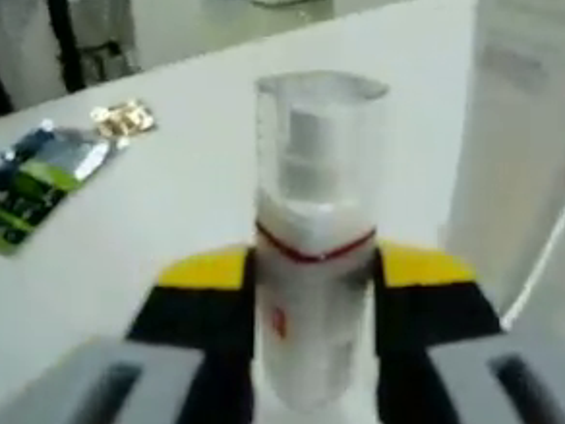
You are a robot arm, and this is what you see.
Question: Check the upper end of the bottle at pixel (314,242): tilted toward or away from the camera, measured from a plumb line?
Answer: away from the camera

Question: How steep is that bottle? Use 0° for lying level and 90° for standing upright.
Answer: 77 degrees

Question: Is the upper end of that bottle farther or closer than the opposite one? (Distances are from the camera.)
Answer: closer

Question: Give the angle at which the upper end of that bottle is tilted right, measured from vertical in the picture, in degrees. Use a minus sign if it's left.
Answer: 4

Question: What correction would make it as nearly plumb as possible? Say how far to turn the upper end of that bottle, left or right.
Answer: turn it left by 3 degrees

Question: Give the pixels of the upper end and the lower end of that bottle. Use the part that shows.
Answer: (324,72) and (303,409)

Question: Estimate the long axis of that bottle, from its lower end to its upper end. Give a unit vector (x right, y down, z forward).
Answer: x=0.02, y=-0.87, z=-0.49

